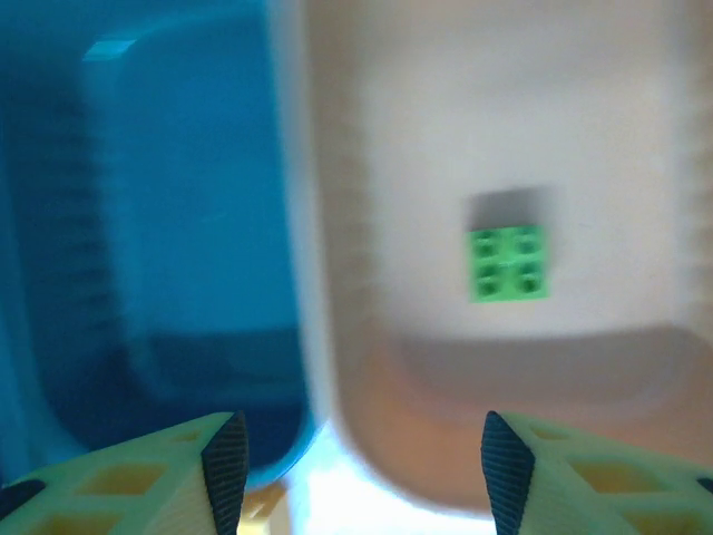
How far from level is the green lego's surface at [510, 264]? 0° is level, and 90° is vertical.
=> 3 deg
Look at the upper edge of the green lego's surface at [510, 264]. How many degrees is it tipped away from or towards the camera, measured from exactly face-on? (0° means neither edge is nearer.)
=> 3 deg towards the camera
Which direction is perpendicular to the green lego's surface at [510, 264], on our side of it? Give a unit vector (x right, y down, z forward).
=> x=-0.32, y=0.06, z=-0.95
